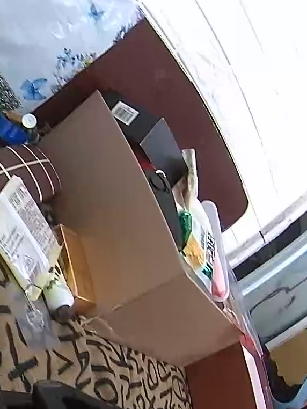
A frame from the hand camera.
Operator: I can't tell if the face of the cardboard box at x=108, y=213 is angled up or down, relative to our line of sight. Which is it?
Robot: Up
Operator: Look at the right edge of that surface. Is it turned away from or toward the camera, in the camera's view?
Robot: Toward
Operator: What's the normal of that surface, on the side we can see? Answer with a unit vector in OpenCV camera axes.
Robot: x=-0.45, y=-0.40, z=-0.80
